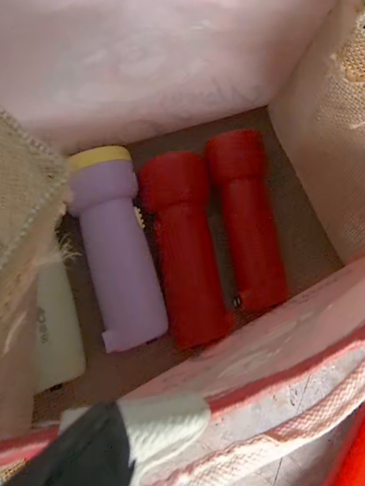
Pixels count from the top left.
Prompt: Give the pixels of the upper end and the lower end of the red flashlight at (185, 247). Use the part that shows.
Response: (170, 152) and (201, 346)

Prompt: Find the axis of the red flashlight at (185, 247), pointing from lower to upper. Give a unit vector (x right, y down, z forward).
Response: [-0.20, -0.98, 0.04]

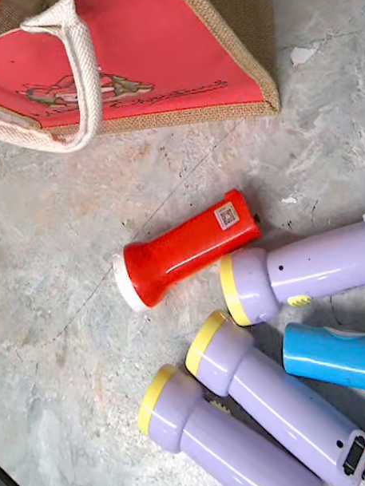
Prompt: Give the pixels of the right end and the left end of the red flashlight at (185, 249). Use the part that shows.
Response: (251, 212) and (118, 288)

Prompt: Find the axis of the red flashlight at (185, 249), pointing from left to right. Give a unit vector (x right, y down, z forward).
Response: [0.87, -0.46, -0.16]

